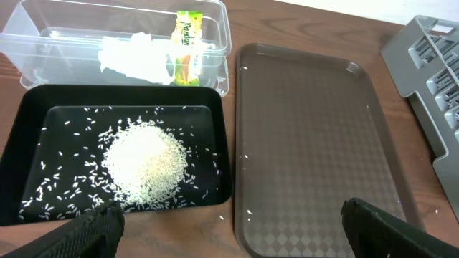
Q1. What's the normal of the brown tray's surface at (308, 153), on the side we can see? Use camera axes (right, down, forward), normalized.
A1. (0.19, -0.48, -0.86)

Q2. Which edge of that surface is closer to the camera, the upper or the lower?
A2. The lower edge.

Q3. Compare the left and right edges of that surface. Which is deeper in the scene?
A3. The right edge.

